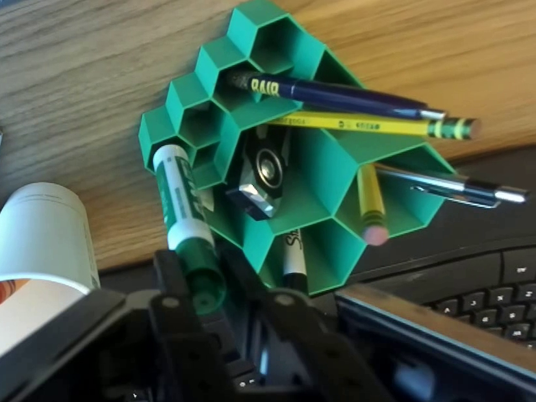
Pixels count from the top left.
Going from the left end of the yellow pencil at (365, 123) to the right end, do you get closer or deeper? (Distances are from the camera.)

closer

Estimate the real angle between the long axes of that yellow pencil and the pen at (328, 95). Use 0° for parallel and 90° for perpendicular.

13°

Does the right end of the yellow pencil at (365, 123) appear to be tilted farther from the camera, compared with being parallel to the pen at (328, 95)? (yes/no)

no

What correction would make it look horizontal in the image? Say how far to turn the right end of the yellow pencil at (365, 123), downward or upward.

turn it 4° upward

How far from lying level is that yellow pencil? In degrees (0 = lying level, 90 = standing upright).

60°

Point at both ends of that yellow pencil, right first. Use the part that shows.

(479, 130) and (268, 116)

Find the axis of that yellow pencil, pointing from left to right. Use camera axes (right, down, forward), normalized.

x=0.66, y=0.21, z=-0.72

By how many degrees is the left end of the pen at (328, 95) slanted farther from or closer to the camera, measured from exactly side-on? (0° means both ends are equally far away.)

35° farther from the camera

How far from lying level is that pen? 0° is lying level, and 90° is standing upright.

58°

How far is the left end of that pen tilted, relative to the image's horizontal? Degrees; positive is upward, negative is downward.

11

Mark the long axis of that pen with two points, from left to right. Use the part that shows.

(226, 75) and (444, 118)

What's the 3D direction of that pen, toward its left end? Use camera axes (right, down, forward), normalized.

x=-0.75, y=-0.34, z=0.57

